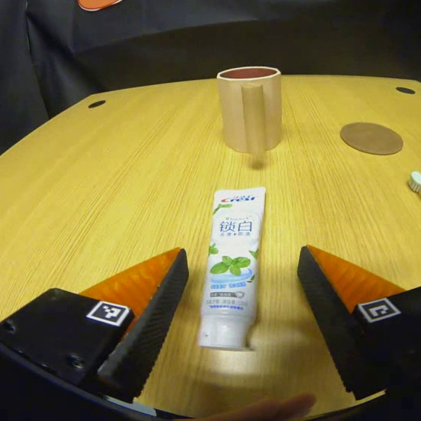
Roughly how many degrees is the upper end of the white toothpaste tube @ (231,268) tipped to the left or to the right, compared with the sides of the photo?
right by 7 deg
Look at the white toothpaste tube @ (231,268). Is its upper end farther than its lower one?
yes
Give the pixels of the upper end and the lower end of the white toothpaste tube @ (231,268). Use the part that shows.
(241,185) and (221,349)
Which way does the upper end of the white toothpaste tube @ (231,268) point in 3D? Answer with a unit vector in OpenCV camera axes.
x=0.17, y=-0.74, z=0.65
